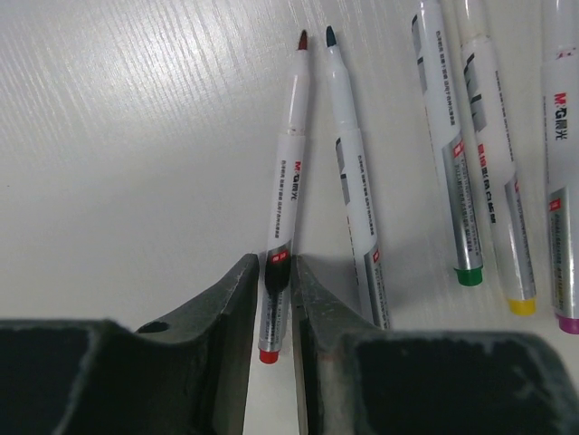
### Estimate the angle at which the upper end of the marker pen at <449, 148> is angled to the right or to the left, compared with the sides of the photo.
10° left

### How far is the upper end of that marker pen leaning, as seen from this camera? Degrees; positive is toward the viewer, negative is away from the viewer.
7

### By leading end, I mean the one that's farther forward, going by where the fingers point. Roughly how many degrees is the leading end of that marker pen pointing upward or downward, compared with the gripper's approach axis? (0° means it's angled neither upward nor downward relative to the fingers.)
52° up

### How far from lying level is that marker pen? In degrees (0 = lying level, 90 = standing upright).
1°

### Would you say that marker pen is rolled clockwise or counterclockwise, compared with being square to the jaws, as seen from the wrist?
CCW

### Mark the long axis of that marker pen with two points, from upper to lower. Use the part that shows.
<422, 0> and <472, 285>

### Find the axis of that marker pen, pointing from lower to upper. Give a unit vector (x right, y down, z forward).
(-0.26, -0.95, -0.19)

